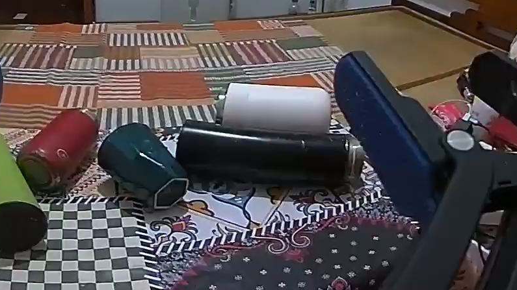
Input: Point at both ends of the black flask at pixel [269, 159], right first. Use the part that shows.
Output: [363, 162] and [175, 149]
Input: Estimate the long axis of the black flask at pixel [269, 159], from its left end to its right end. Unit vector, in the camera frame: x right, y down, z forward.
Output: [0.99, 0.11, -0.06]
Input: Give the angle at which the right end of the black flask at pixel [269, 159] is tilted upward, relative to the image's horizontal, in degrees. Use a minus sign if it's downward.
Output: -4
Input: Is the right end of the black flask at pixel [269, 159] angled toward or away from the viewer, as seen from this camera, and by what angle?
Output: 2° toward
